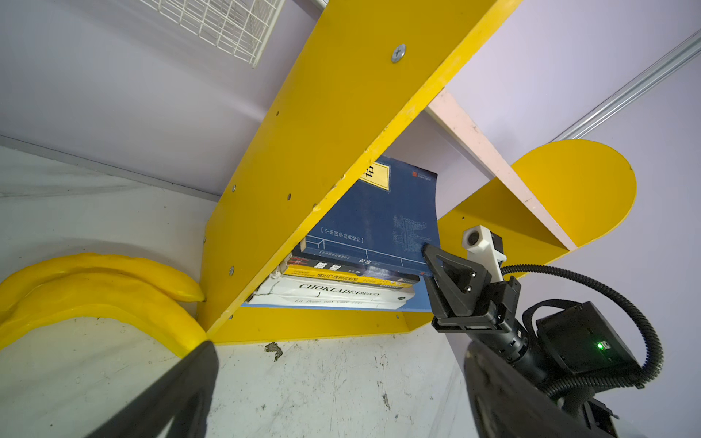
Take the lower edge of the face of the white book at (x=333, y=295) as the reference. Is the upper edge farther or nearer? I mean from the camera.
Nearer

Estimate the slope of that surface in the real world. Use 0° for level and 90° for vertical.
90 degrees

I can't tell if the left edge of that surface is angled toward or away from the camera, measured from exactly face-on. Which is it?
Toward

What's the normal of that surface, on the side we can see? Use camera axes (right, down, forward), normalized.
x=0.25, y=0.77, z=-0.59

